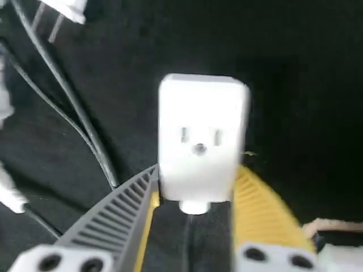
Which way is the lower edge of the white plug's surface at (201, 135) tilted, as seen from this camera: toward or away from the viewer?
Away from the viewer
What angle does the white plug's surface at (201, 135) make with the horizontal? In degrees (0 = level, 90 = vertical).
11°
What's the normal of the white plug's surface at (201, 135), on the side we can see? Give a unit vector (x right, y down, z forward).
x=-0.06, y=0.31, z=-0.95
